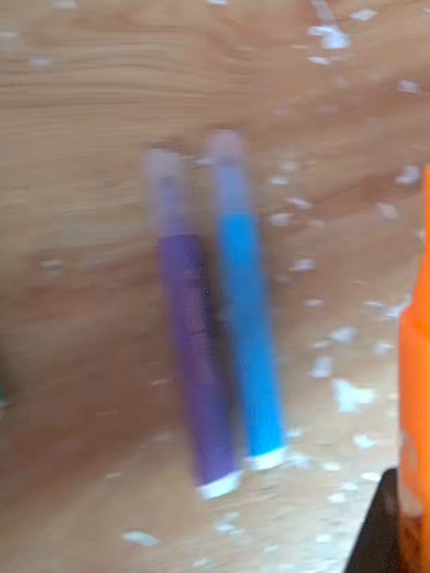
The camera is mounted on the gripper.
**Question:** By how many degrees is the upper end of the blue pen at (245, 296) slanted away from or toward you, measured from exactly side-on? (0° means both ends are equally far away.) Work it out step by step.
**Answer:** Ends: upper (223, 131); lower (268, 468)
Axis, lower to upper (right, down, forward): x=-0.14, y=-0.98, z=0.15
Result: Away by 8°

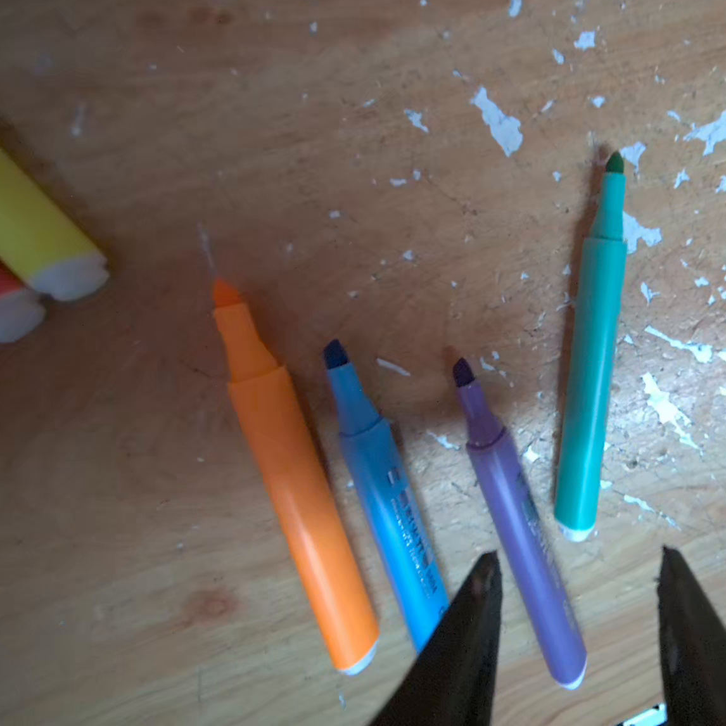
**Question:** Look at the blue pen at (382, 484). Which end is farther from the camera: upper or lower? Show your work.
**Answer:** Ends: upper (333, 341); lower (436, 640)
Axis, lower to upper (right, down, forward): x=-0.32, y=-0.94, z=-0.11
Result: Lower

